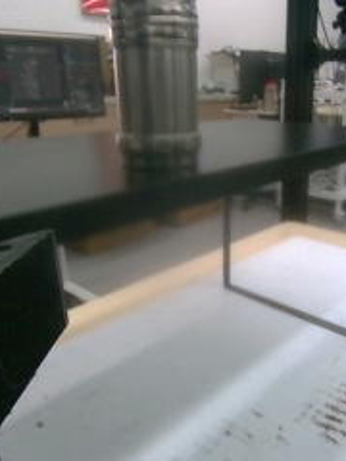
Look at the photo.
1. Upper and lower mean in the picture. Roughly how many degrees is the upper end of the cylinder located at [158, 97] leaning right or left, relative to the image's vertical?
left by 4°
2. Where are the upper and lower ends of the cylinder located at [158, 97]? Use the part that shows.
[151, 0] and [163, 183]
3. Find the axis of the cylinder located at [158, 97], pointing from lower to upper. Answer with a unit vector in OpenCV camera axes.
(-0.06, -0.95, -0.31)
